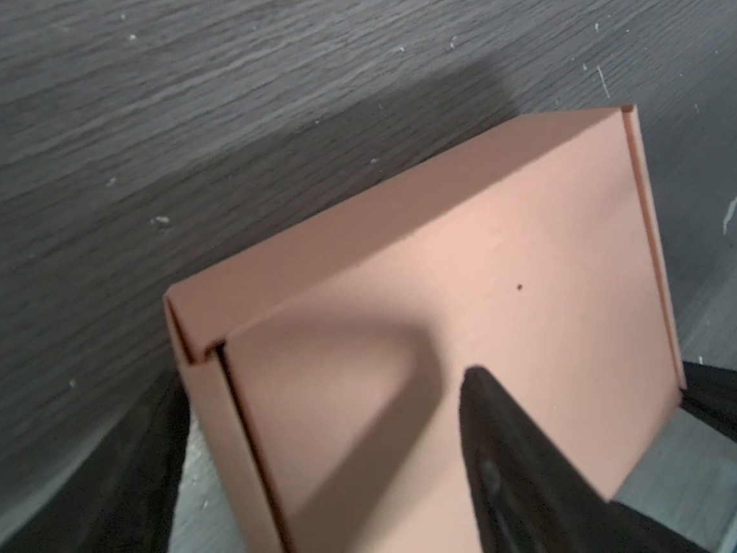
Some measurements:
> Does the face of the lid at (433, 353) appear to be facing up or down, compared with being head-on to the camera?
down
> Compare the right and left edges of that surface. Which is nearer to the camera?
the left edge
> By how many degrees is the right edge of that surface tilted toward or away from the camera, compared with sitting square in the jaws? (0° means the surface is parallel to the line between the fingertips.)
away from the camera by 27°
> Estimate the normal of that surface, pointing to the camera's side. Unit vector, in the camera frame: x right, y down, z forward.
x=0.56, y=0.20, z=-0.80
